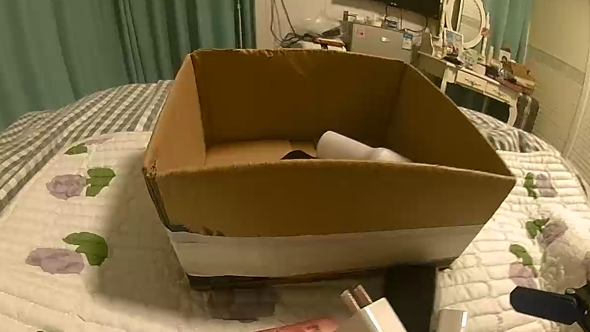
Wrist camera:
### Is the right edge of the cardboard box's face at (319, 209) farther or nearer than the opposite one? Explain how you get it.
Normal (right, down, forward): [0.18, 0.56, -0.81]
Result: Farther

